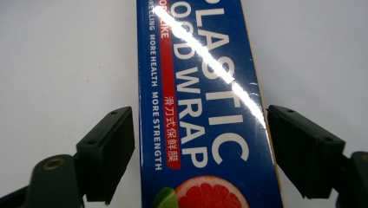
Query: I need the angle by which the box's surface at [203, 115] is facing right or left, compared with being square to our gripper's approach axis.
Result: left by 1 deg
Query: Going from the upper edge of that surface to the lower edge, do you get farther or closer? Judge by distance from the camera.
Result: closer
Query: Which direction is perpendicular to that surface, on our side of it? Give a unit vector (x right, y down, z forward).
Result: [0.00, -0.26, -0.97]
